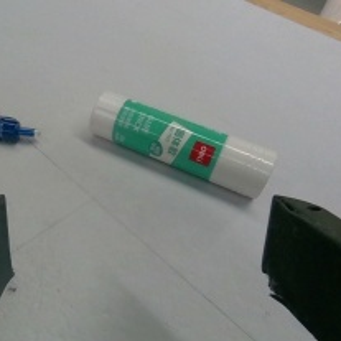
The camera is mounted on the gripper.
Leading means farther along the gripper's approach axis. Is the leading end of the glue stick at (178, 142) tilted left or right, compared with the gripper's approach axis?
left

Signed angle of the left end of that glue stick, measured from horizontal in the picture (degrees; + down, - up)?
-21

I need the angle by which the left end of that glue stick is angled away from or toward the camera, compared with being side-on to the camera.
away by 8 degrees

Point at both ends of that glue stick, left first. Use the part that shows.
(93, 111) and (268, 176)

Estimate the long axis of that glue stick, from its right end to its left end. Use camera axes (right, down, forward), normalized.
x=-0.92, y=-0.37, z=0.11

